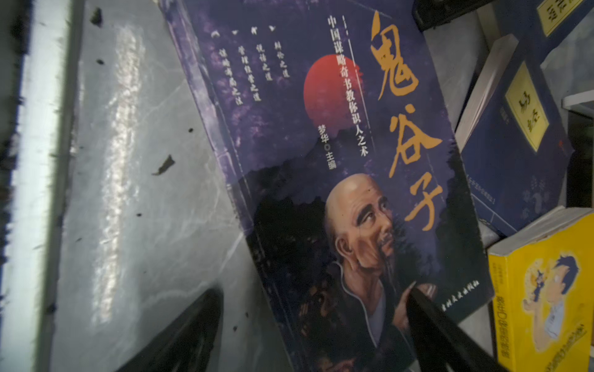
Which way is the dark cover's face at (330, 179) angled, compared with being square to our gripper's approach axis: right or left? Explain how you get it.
Normal (right, down, forward): x=0.33, y=0.05, z=-0.94
Fingers: x=0.05, y=-0.48, z=0.88
Result: right
